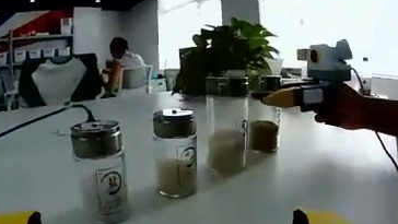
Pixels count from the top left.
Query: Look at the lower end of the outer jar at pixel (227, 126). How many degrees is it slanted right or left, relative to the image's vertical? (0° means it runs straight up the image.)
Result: 2° left
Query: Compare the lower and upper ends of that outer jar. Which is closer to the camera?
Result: upper
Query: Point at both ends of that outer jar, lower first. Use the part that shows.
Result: (224, 175) and (228, 76)
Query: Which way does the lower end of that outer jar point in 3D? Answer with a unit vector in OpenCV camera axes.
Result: (0.00, 0.99, 0.15)
